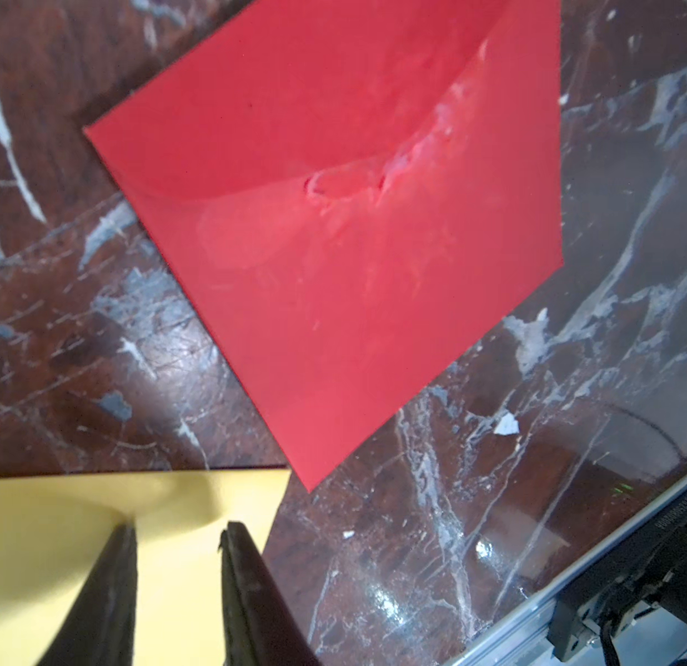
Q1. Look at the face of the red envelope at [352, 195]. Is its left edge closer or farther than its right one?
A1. closer

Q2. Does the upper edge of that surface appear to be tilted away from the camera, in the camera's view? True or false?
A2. false

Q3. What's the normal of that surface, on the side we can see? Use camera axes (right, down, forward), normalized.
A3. [0.66, 0.37, -0.65]

